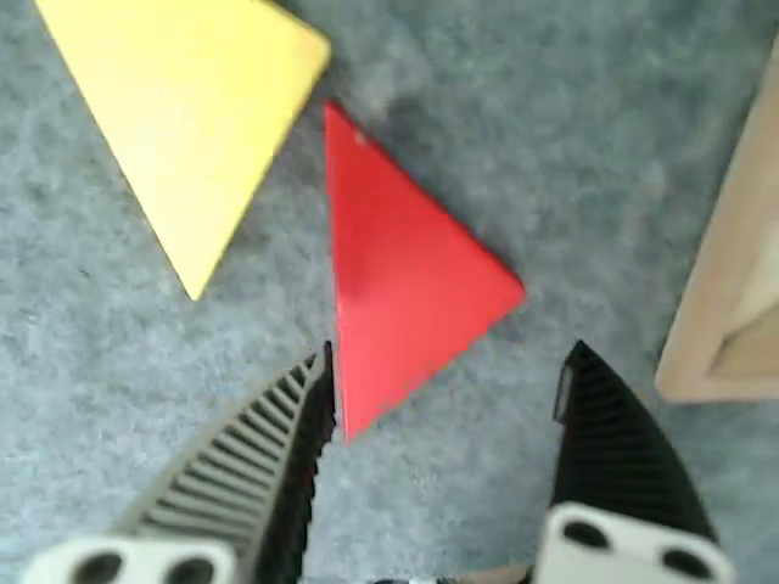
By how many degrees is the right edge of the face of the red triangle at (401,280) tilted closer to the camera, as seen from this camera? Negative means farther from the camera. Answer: -4
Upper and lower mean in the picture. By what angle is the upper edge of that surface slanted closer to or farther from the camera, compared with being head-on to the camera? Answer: 29° closer to the camera
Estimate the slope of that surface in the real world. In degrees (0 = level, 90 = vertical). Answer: 0°
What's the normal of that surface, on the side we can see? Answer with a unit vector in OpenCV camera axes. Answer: (0.04, 0.51, -0.86)
